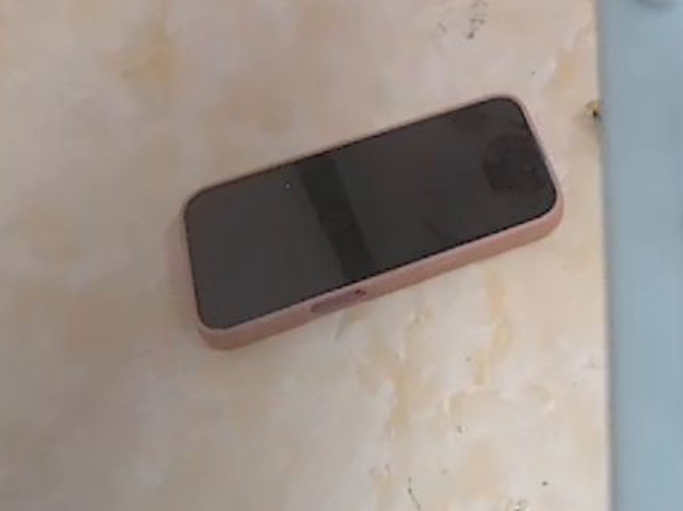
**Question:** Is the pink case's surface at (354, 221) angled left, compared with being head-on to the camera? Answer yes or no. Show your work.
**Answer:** Normal (right, down, forward): (-0.23, -0.57, -0.79)
Result: Yes.

